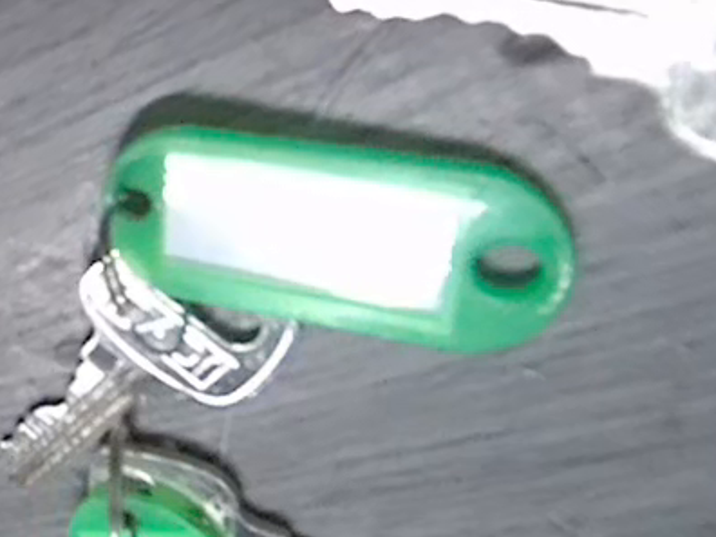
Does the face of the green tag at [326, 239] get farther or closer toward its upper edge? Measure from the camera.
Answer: closer
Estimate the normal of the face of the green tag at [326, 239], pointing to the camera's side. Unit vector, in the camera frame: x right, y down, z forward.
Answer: (-0.10, 0.53, -0.84)
